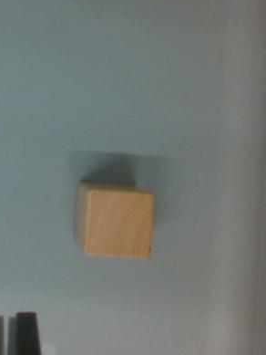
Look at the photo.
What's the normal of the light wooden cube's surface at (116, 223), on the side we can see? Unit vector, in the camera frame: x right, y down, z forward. (0.25, 0.11, -0.96)
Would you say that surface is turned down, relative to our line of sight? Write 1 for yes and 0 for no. 1
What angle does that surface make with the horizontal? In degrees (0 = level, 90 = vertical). 1°.
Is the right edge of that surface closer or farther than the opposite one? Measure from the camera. Farther.
